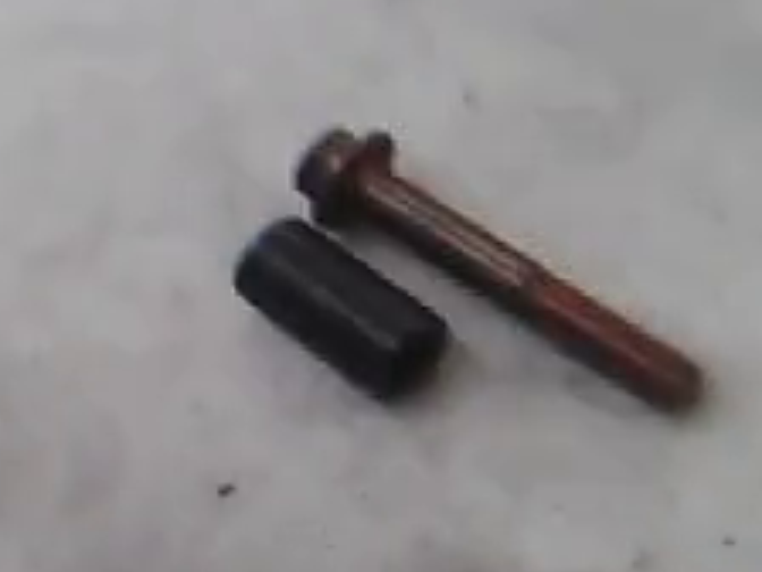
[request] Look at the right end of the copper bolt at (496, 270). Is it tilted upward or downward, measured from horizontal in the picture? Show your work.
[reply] Ends: right (697, 401); left (311, 150)
Result: Downward.
